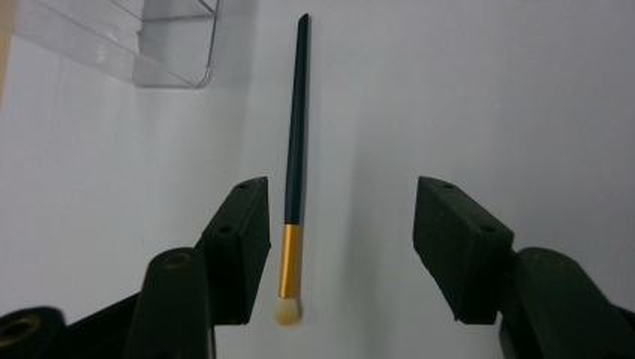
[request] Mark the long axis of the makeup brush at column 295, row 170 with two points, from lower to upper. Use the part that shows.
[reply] column 287, row 324 and column 304, row 13
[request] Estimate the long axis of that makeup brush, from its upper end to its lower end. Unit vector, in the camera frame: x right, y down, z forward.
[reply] (-0.05, 1.00, -0.06)
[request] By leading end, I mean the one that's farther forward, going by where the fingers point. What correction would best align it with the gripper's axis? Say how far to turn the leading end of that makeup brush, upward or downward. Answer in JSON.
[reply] {"turn": "down", "degrees": 68}
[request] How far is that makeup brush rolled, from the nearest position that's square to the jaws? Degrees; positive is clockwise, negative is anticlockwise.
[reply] 3
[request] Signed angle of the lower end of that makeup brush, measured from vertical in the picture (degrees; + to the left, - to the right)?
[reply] 3
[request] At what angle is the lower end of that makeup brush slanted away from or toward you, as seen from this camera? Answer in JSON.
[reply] {"direction": "toward", "degrees": 6}
